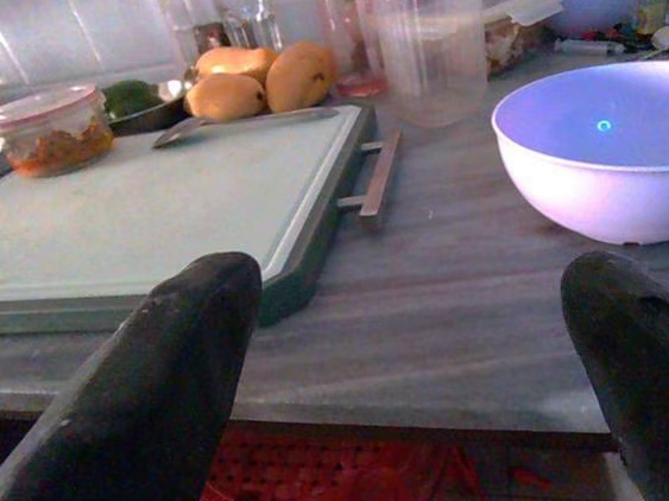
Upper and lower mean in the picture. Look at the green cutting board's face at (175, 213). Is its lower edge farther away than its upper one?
No.
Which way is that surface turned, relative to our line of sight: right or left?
Left.
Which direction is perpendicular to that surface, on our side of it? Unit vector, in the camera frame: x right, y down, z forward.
[-0.24, -0.81, -0.53]
